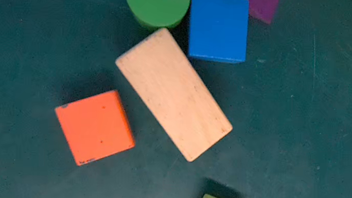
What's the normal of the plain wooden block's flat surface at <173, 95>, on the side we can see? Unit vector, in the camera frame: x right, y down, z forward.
(0.01, 0.11, -0.99)
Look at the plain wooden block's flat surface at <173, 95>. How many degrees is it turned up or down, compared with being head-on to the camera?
down by 6 deg
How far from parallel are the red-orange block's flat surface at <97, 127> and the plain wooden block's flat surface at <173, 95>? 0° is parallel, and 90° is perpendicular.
3 deg
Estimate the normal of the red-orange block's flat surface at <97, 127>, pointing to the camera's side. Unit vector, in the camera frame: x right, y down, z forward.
(-0.02, 0.07, -1.00)
